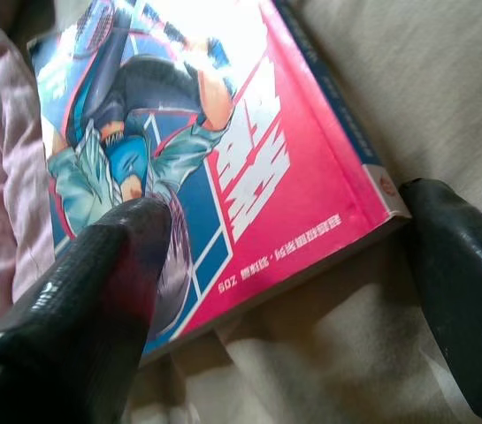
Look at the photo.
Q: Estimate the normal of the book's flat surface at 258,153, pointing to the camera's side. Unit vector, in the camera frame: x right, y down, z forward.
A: (-0.68, -0.12, -0.72)
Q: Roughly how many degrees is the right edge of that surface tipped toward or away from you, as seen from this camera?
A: toward by 42 deg
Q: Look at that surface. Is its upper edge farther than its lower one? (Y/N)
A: Y
